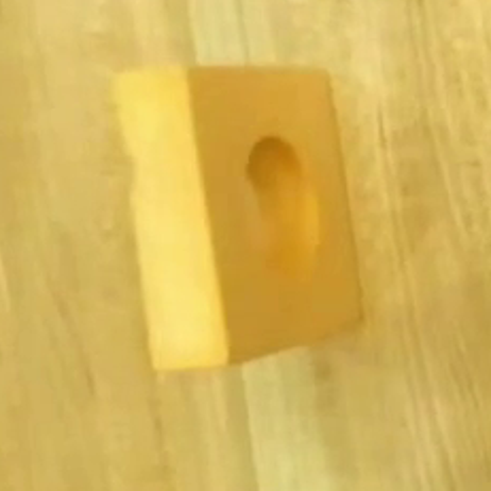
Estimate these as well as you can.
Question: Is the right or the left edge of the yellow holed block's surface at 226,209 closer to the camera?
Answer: Left.

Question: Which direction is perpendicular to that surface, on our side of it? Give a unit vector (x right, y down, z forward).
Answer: x=0.85, y=-0.09, z=-0.51

